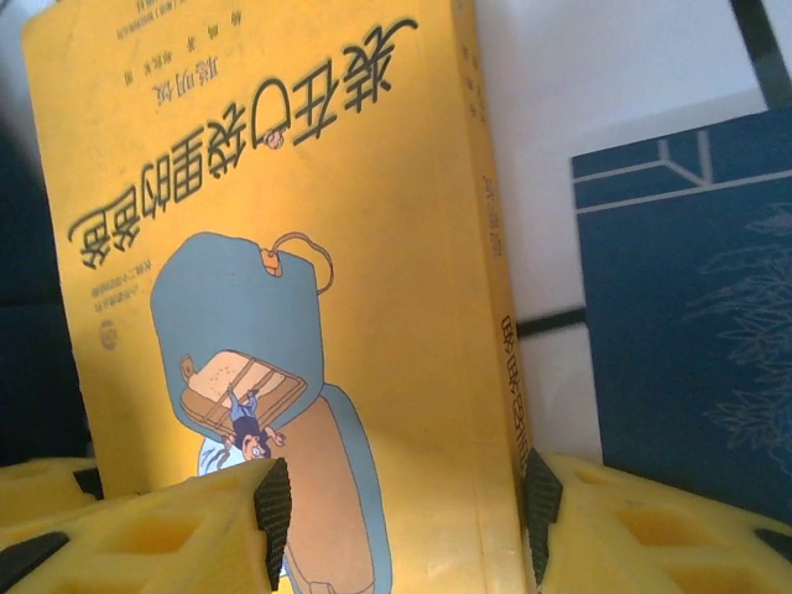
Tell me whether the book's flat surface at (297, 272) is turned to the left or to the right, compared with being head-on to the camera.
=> left
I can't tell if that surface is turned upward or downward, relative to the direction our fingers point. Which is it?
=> up
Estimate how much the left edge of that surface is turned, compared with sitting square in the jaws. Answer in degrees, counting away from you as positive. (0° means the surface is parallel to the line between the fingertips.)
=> 27
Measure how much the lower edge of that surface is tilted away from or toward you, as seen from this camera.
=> away by 1°
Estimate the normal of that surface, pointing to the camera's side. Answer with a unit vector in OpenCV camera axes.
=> [-0.47, 0.05, -0.88]
